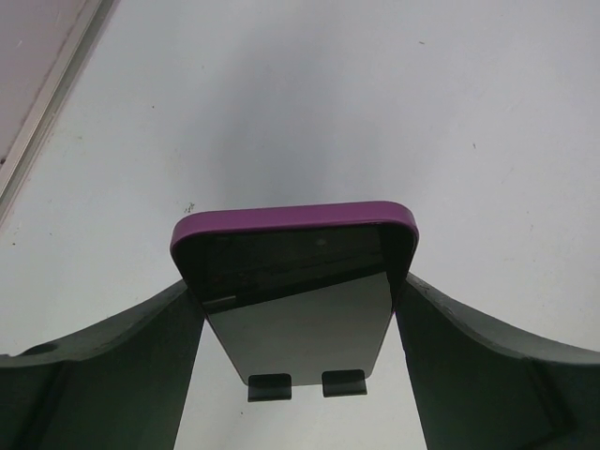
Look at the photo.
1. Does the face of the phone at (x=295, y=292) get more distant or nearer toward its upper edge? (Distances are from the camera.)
nearer
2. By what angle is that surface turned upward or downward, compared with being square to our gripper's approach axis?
down by 2 deg
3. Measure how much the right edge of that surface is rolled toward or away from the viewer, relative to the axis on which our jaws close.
away by 4 deg
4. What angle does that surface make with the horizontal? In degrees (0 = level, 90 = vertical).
48 deg
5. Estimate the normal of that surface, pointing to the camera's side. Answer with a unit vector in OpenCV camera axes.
[0.06, 0.78, -0.62]
